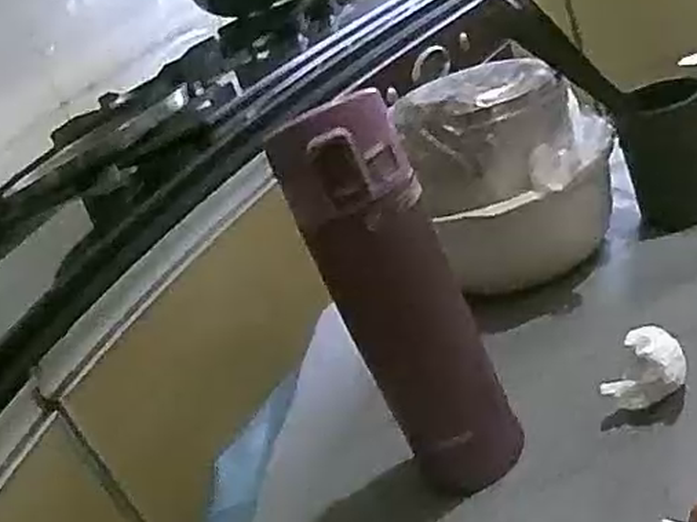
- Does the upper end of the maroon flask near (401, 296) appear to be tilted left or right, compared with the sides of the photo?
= left
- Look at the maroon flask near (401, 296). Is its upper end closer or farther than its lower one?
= closer
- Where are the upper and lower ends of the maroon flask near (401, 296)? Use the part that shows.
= (321, 105) and (490, 486)
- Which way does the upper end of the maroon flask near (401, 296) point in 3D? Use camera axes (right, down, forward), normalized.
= [-0.40, -0.84, -0.37]
